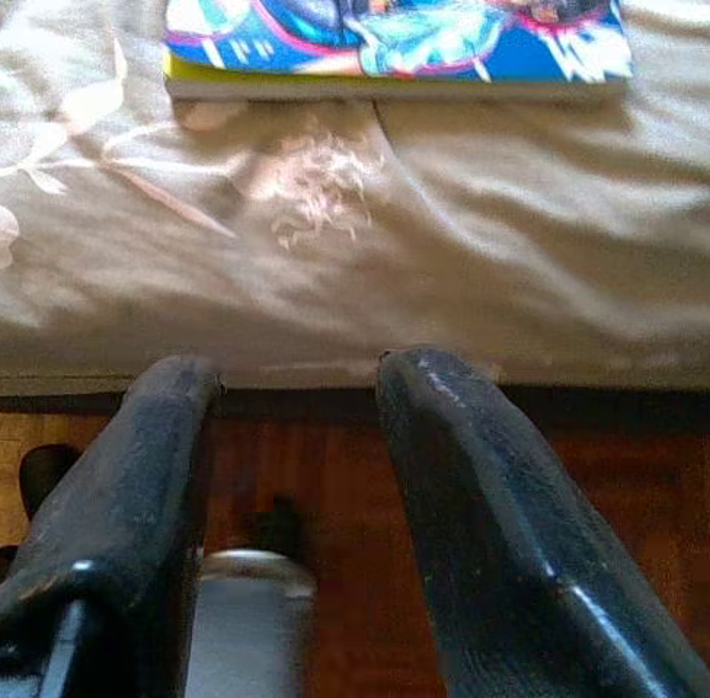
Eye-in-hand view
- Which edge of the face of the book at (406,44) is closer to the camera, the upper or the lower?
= The lower edge
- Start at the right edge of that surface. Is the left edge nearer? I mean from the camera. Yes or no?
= Yes
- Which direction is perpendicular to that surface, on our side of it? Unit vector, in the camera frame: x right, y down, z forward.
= [0.15, -0.11, -0.98]
